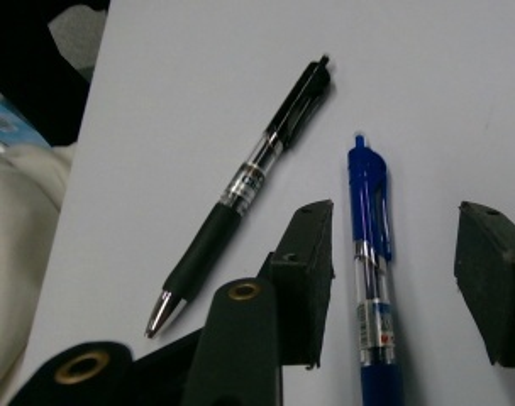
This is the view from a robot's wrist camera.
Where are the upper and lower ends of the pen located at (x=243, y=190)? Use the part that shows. (x=329, y=59) and (x=148, y=336)
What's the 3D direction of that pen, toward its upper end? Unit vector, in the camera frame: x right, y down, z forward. (0.49, -0.82, 0.30)
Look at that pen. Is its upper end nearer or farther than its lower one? farther
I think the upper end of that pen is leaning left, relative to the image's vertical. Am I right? no
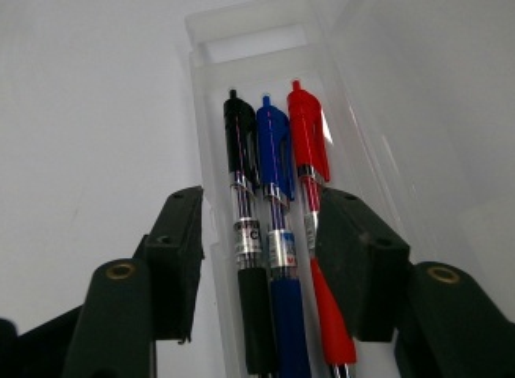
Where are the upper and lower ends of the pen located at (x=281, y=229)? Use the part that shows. (x=269, y=94) and (x=293, y=377)
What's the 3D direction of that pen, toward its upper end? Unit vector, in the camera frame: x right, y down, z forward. (-0.05, -0.89, 0.45)
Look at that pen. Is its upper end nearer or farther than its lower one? farther
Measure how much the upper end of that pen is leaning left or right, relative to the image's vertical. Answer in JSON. {"direction": "left", "degrees": 5}
